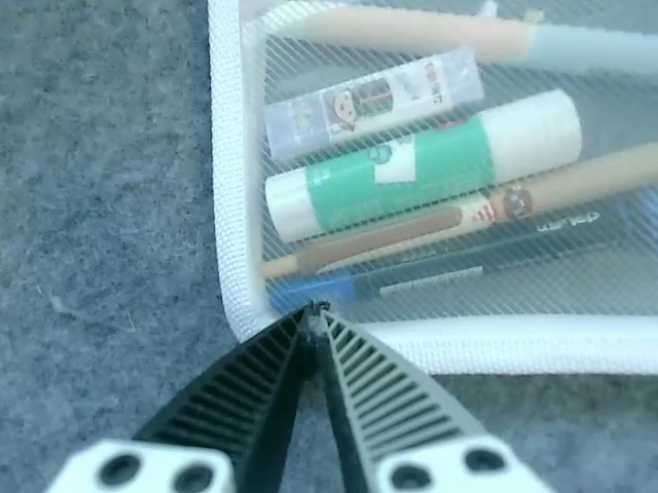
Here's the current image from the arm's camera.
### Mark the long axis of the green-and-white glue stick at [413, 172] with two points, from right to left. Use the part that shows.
[579, 122] and [271, 215]

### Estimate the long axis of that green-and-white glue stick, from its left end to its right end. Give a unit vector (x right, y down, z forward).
(0.95, -0.27, -0.15)

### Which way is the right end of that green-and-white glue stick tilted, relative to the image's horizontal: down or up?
up

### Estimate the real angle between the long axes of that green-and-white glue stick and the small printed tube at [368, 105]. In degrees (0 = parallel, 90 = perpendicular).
2°

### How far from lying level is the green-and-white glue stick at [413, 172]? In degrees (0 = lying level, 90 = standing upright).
1°

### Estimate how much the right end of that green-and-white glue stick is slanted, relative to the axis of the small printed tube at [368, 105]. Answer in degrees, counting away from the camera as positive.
1

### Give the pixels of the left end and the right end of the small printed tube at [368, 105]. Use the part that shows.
[265, 138] and [479, 70]

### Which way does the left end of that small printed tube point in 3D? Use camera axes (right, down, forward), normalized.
(-0.95, 0.25, 0.17)

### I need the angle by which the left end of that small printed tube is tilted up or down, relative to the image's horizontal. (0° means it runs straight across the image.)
down by 18°

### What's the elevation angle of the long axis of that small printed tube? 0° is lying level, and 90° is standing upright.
0°

